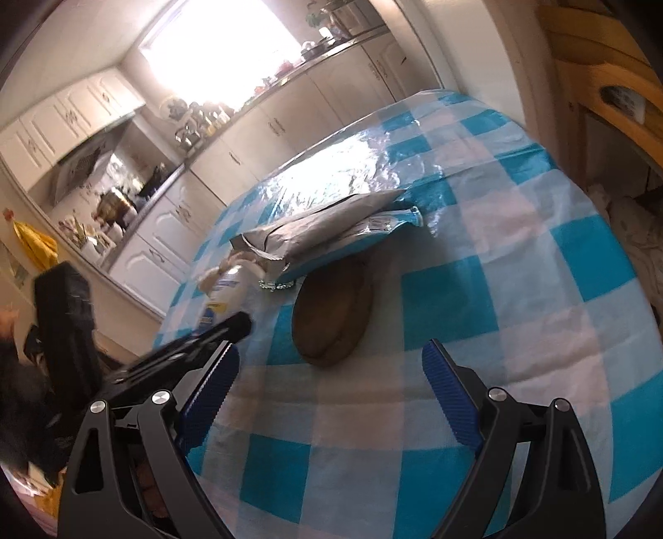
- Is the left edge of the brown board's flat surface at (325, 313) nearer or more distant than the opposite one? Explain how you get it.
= Normal (right, down, forward): (-0.56, -0.56, -0.61)
Result: more distant
